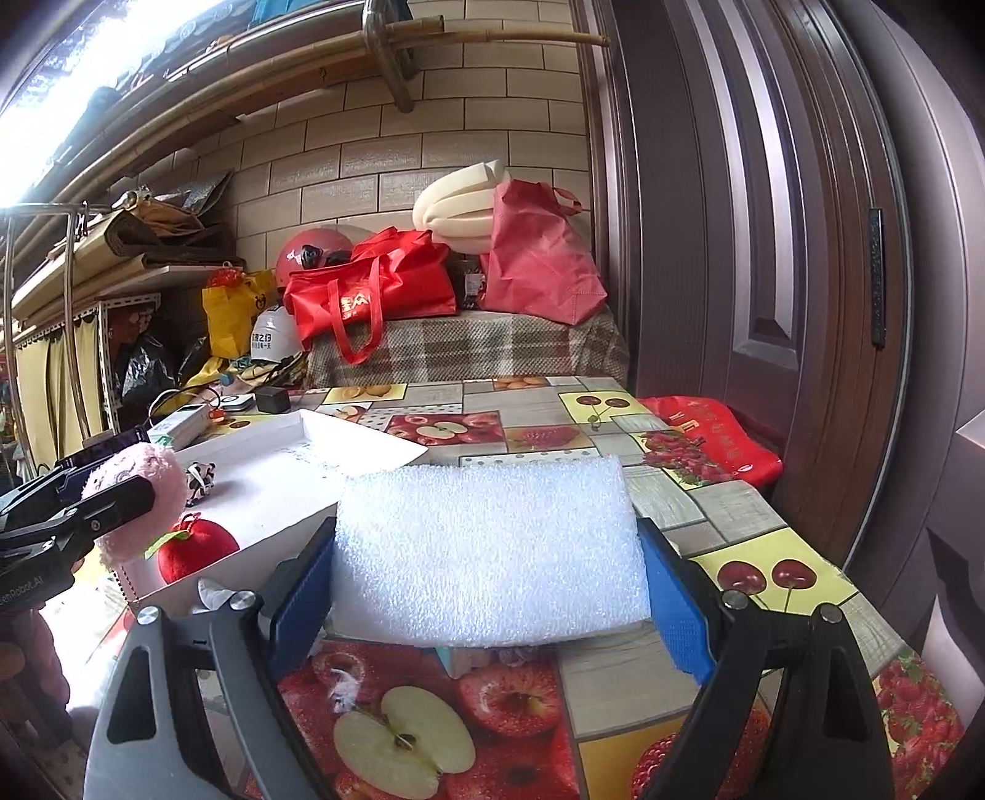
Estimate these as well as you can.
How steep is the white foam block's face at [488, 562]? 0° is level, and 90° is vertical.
38°
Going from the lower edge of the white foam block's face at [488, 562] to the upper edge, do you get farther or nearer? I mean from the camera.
Farther
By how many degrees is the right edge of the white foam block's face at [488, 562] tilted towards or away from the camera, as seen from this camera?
Towards by 1°
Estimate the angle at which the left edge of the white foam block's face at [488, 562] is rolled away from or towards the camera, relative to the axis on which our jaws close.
Away by 1°
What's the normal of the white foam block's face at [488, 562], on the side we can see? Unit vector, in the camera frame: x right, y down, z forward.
x=-0.01, y=-0.57, z=-0.82
